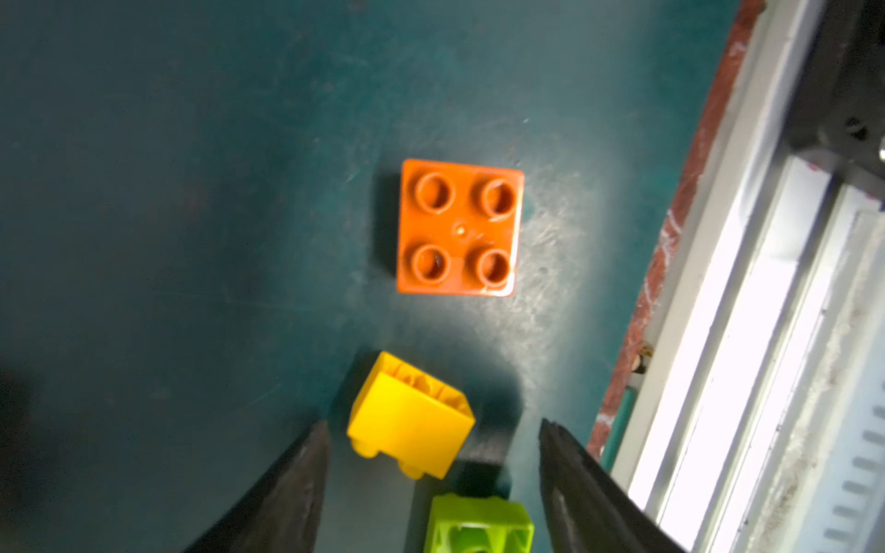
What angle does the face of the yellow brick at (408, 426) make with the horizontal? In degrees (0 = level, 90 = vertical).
2 degrees
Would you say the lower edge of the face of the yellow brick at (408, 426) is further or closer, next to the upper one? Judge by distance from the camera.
further
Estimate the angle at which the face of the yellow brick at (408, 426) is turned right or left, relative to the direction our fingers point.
8 degrees right
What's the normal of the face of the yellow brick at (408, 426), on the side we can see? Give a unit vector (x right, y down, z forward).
x=0.15, y=0.14, z=-0.98
